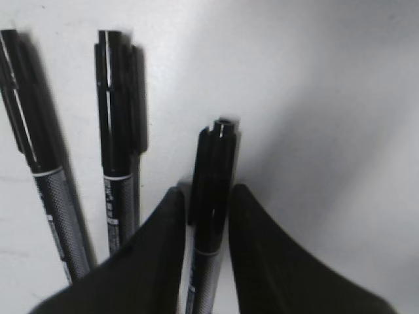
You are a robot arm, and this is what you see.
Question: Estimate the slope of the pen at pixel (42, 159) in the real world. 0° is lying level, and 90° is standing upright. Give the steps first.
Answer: Ends: lower (81, 278); upper (1, 30)
Axis, upper to lower (right, down, forward): [0.13, 0.92, 0.36]
Up: [-0.07, 0.36, -0.93]
Result: 0°

